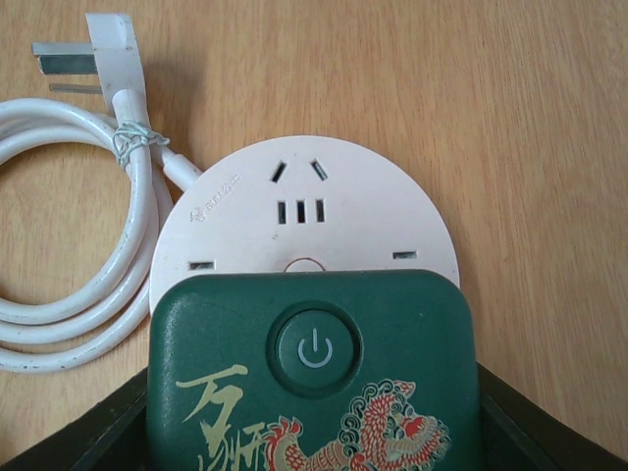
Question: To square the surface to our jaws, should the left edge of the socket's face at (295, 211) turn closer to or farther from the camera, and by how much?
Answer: Turn it farther from the camera by 1°.

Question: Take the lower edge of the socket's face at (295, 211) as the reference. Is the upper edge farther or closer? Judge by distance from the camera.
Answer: Farther.

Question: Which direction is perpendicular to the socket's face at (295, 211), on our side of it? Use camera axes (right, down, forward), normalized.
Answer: (0.01, -0.22, -0.98)

